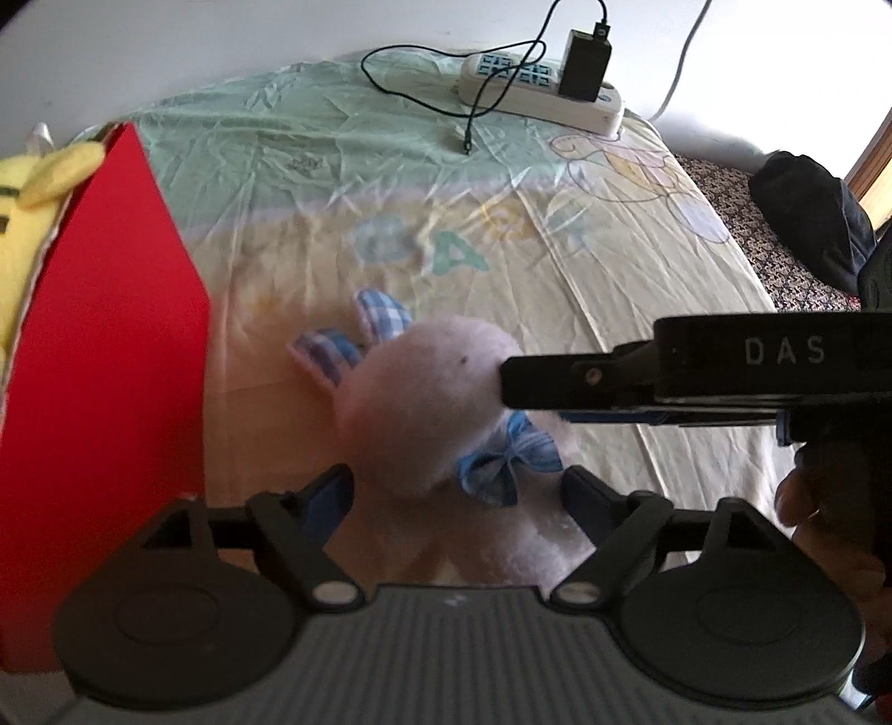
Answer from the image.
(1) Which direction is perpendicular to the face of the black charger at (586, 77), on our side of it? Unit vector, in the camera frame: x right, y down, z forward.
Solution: [-0.17, 0.84, -0.51]
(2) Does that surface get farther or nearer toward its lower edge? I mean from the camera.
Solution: Farther
